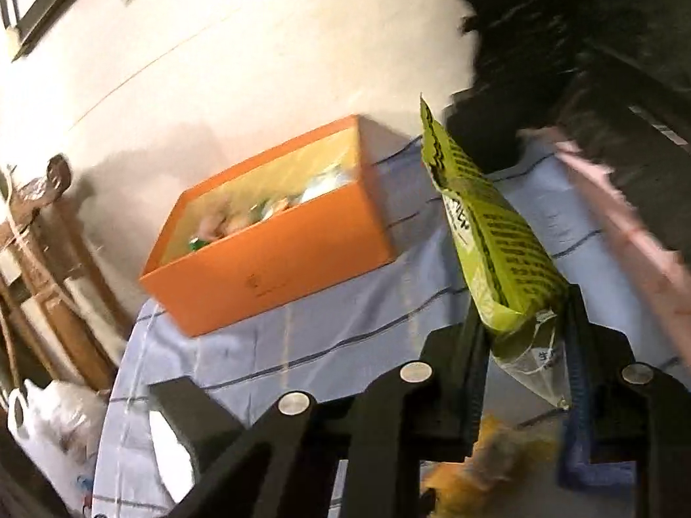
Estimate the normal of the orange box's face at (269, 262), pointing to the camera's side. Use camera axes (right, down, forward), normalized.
[0.03, 0.62, -0.79]
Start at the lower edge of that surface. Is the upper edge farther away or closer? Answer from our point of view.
closer
